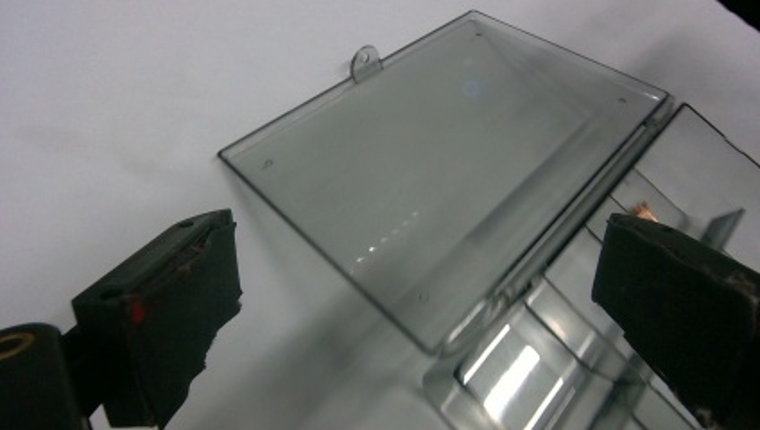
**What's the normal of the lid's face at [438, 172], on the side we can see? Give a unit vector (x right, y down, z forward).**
x=0.21, y=-0.40, z=-0.89

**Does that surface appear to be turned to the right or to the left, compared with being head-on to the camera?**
to the right

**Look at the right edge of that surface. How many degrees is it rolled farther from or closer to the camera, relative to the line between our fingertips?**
12 degrees farther from the camera

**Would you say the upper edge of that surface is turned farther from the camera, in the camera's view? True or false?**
true

